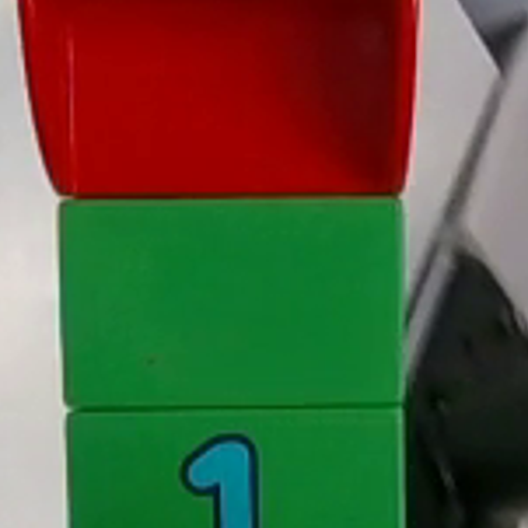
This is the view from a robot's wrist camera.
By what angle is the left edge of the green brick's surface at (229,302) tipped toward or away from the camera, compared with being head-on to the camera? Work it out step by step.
Normal (right, down, forward): (-0.03, 0.05, -1.00)
Result: Away by 3°.
